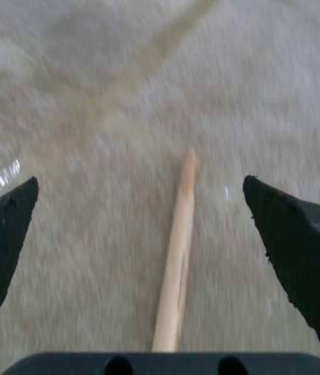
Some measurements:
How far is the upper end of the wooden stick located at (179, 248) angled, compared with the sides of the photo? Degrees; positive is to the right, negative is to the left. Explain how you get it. Ends: upper (191, 148); lower (165, 356)
Result: 7
